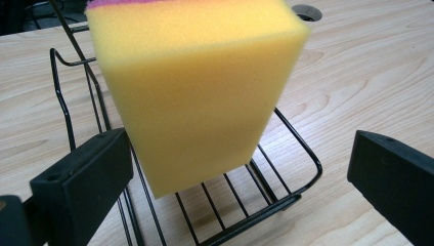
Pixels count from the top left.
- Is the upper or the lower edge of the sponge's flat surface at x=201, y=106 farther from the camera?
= the lower edge
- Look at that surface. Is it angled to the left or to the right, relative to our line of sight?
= to the right
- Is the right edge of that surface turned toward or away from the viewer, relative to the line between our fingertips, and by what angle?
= away from the viewer by 18°
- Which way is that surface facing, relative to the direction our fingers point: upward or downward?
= downward
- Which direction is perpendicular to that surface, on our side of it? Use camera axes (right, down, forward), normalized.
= [0.30, 0.77, -0.56]
